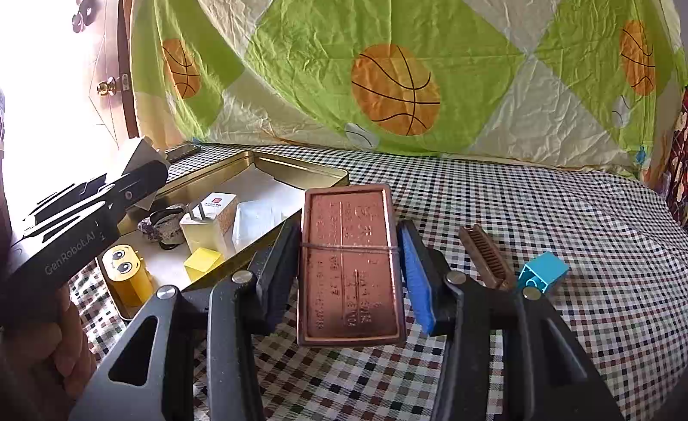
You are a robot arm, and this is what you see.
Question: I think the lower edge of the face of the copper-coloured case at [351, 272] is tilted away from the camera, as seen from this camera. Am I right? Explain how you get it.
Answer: Normal (right, down, forward): x=-0.08, y=-0.48, z=-0.87
Result: No

